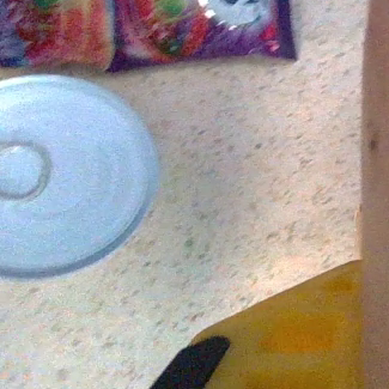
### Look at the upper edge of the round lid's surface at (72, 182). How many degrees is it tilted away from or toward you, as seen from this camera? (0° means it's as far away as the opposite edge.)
4 degrees toward me

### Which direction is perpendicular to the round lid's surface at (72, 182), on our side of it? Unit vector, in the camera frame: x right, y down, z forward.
x=0.09, y=0.09, z=-0.99

